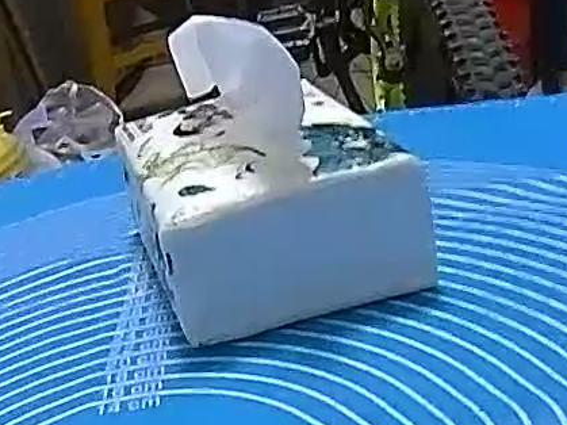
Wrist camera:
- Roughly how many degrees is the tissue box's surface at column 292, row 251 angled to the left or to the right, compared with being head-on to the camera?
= 15° to the right.
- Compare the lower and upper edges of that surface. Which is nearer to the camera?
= The upper edge.
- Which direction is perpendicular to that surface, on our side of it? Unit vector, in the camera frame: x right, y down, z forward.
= x=0.24, y=0.28, z=-0.93
